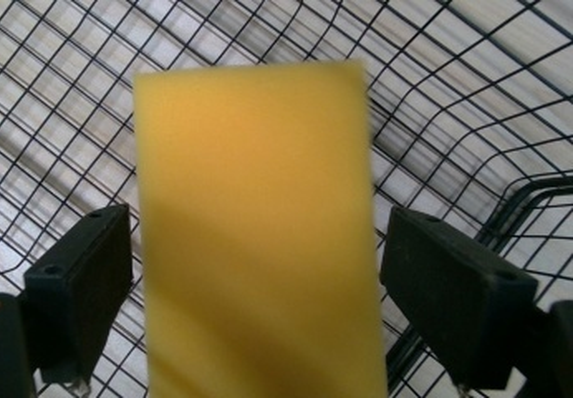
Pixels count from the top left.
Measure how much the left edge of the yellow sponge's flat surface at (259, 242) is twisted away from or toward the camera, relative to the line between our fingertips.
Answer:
3° away
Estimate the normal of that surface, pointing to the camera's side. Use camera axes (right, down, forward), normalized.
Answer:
[0.14, -0.05, -0.99]
